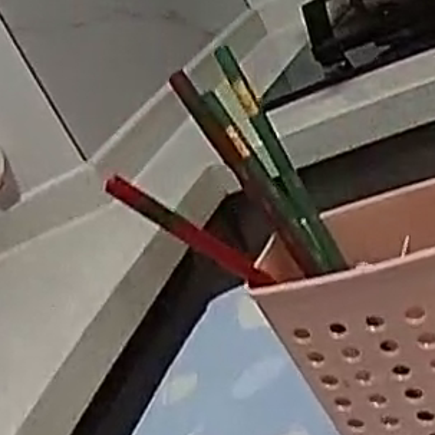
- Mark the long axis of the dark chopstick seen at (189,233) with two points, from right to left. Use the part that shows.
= (273,286) and (106,180)
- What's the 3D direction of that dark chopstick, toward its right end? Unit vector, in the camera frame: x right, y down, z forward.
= (0.79, 0.51, 0.33)
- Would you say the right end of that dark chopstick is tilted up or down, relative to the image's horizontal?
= down
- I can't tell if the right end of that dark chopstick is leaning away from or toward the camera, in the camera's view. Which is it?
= away
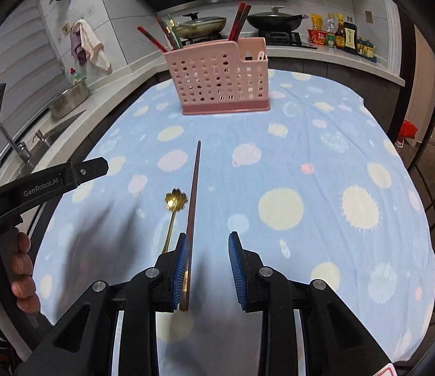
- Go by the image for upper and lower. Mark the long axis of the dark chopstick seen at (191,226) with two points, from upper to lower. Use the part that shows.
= (199,140) and (185,311)
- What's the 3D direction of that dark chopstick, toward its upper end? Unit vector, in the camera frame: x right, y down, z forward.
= (-0.01, -0.78, 0.63)
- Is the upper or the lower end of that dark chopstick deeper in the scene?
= upper
